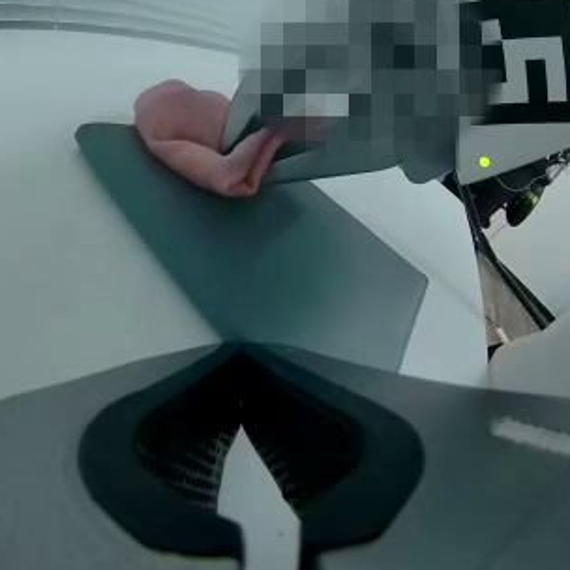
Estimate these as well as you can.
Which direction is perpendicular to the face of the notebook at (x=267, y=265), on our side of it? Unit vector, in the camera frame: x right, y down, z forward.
[0.53, -0.48, -0.70]
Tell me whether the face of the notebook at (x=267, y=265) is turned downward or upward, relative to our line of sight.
up
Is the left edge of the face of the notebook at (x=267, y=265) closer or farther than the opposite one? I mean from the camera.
closer
